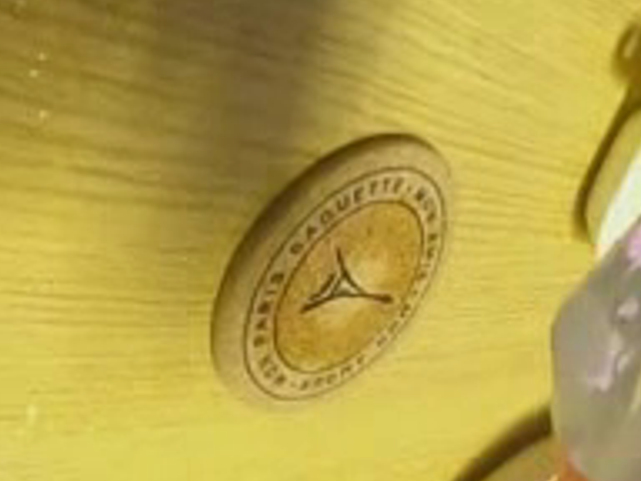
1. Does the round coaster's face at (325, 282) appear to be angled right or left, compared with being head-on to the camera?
right
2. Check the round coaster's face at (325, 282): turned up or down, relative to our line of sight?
down
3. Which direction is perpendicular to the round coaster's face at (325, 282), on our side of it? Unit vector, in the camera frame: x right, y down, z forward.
x=0.68, y=0.41, z=-0.61
